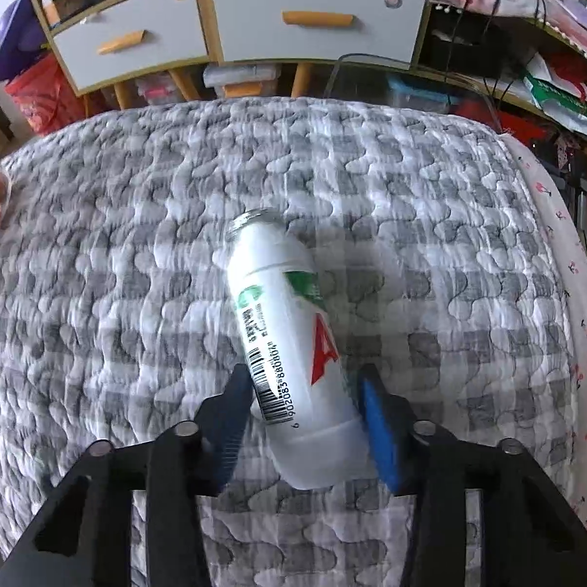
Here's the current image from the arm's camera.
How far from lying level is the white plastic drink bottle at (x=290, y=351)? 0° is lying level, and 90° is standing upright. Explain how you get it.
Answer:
Ends: upper (x=254, y=209); lower (x=331, y=490)
Axis, lower to upper (right, down, forward): (-0.25, -0.90, 0.36)
Up: (-0.04, -0.34, -0.94)
Result: 1 degree
